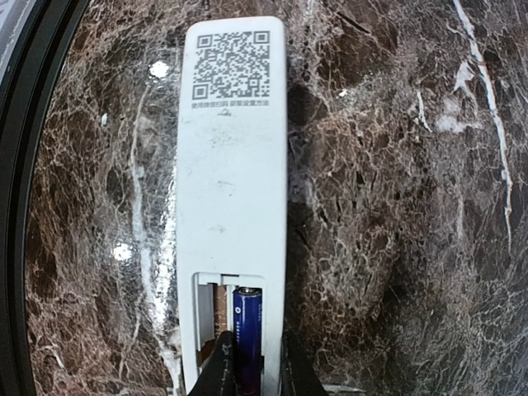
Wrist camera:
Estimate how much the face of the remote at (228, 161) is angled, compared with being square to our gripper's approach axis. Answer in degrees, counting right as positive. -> -5
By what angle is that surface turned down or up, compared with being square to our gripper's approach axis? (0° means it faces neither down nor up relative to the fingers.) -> up by 25°
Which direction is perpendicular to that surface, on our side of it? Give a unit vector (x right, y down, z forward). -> [-0.06, 0.01, -1.00]
